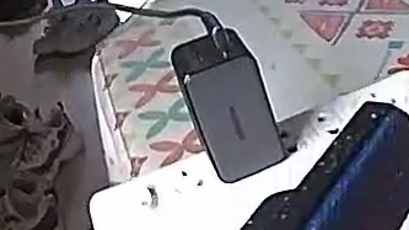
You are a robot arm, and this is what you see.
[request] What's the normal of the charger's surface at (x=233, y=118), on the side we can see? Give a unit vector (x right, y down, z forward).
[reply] x=0.21, y=0.43, z=-0.88
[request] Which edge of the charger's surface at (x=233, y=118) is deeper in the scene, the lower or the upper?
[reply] lower
